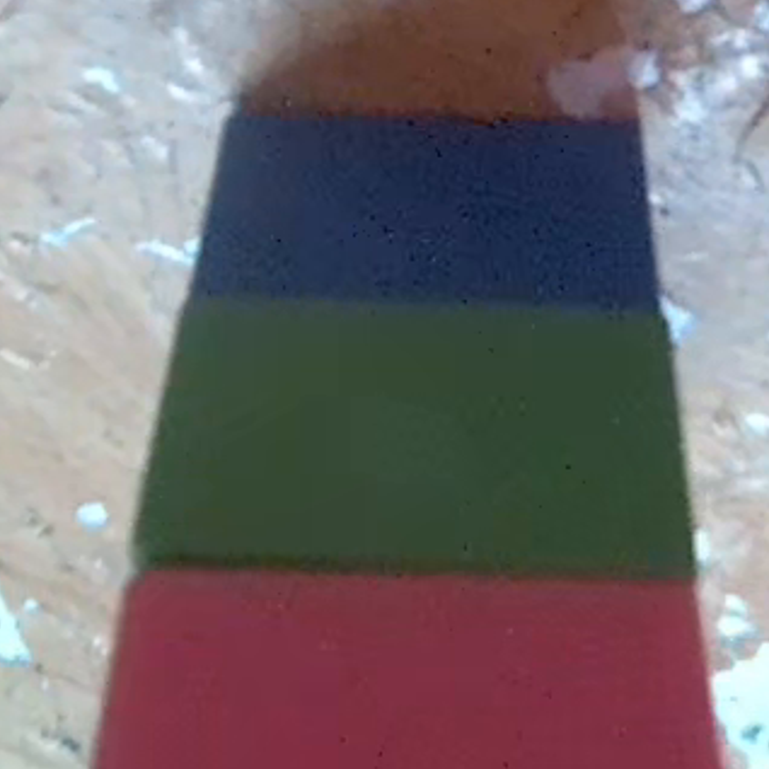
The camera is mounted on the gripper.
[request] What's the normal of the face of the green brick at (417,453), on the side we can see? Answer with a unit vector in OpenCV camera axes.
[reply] [-0.03, -0.72, -0.70]
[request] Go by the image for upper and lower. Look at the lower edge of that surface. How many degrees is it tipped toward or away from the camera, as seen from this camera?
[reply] Toward by 44 degrees
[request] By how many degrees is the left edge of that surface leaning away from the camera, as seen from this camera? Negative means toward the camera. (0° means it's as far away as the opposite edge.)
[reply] 1
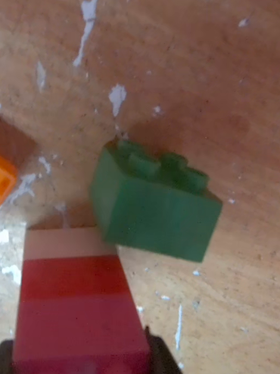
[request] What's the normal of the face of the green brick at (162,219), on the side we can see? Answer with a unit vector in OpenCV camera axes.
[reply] [0.25, 0.35, -0.90]
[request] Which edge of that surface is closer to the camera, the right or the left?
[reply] Left
